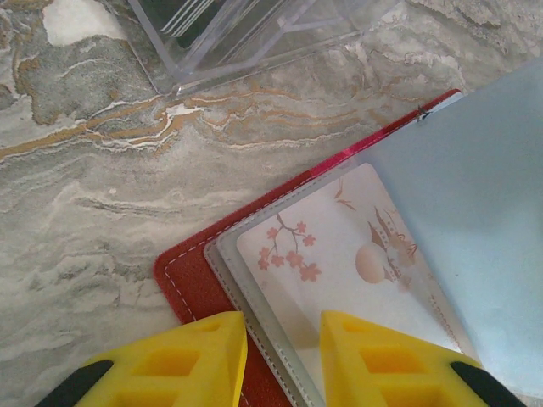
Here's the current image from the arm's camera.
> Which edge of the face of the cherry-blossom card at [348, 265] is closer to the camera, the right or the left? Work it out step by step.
Normal (right, down, forward): [0.27, -0.19, -0.94]
Result: The left edge
